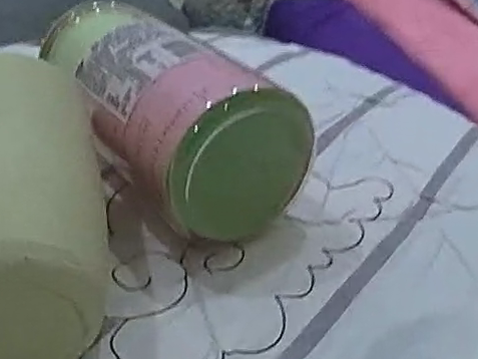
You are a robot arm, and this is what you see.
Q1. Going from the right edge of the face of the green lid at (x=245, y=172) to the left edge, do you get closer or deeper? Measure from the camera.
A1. closer

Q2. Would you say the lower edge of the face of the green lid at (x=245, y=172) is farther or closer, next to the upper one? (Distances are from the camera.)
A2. farther

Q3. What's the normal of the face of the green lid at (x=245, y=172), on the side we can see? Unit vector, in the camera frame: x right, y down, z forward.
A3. [0.55, 0.46, -0.69]

